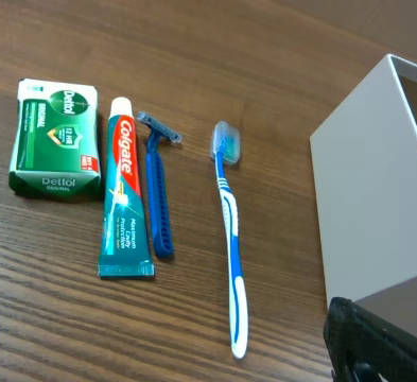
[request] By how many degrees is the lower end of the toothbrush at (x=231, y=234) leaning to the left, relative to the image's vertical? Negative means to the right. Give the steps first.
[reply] Ends: lower (x=243, y=358); upper (x=219, y=121)
Result: -6
